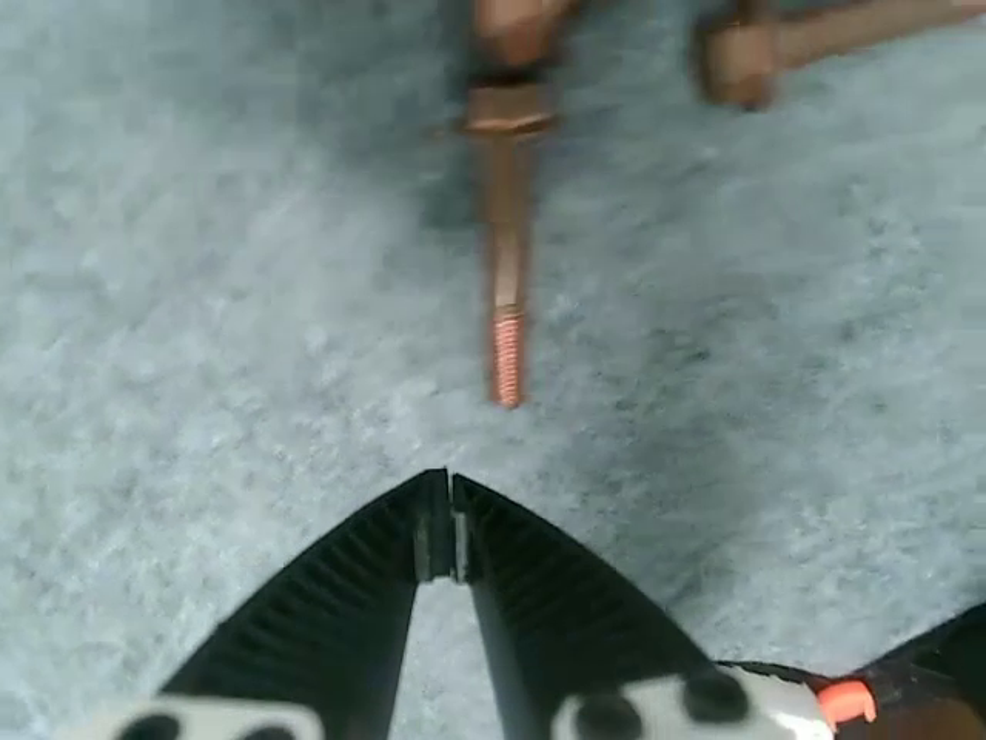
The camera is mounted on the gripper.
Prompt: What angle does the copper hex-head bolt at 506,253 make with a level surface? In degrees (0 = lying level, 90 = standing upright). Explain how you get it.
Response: Ends: upper 504,86; lower 508,407
Axis, lower to upper (right, down, forward): x=-0.02, y=-0.81, z=-0.58
Up: x=0.07, y=0.50, z=-0.86
Result: 5 degrees

